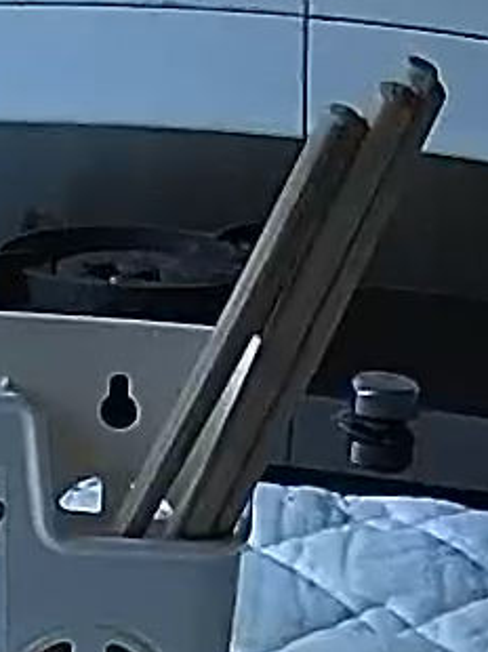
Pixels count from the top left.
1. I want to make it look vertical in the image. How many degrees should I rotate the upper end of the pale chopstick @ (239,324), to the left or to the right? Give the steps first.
Ends: upper (352,109); lower (121,539)
Result: turn it left by 28°
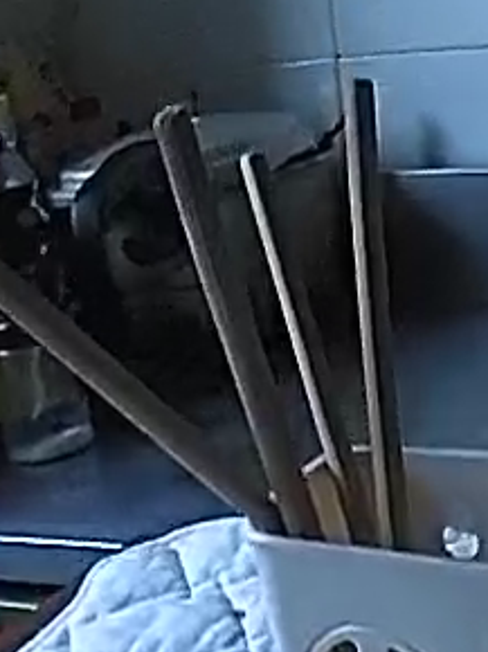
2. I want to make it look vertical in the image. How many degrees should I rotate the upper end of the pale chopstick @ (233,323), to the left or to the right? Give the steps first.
Ends: upper (164,108); lower (305,538)
Result: turn it right by 18°
